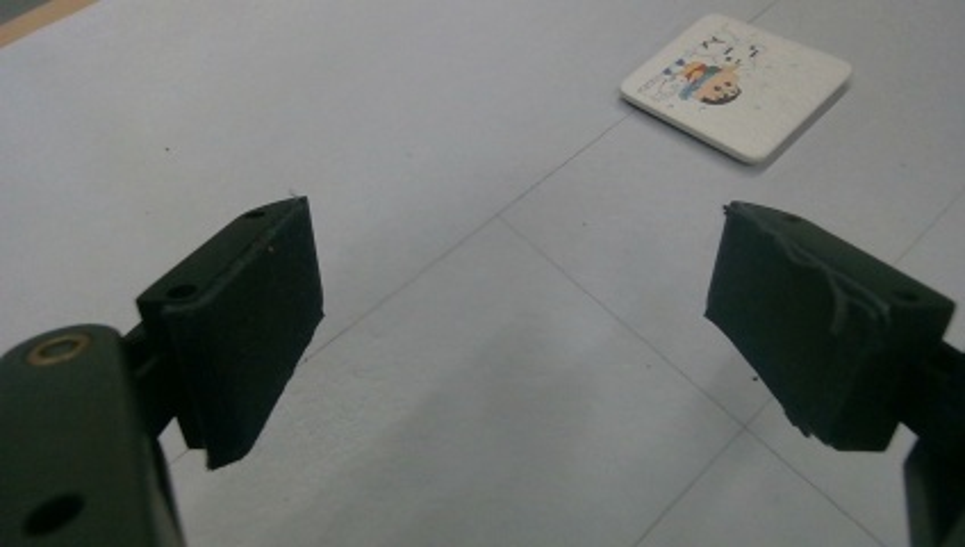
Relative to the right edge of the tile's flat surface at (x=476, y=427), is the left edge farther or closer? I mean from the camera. Farther.
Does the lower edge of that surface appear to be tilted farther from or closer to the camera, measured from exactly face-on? Closer to the camera.
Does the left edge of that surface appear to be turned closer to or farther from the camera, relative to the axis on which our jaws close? Farther from the camera.
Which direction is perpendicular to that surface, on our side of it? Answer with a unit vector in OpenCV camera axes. (-0.15, -0.51, -0.84)
